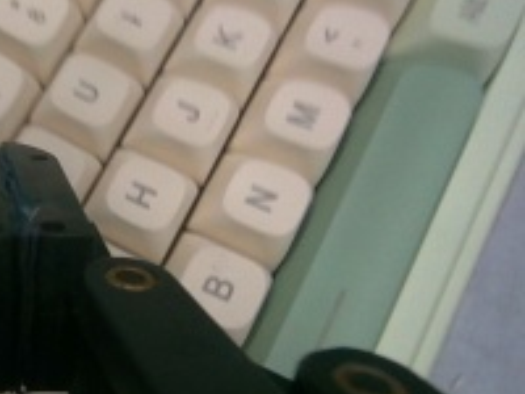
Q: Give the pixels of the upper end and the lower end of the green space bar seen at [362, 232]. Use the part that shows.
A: [444, 66] and [289, 378]
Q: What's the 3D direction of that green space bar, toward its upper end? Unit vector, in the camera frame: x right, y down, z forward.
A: x=0.38, y=-0.81, z=0.45
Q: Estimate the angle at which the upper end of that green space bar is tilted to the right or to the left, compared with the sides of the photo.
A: right by 26°
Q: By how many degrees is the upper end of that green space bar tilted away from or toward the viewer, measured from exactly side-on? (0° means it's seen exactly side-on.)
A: away by 28°
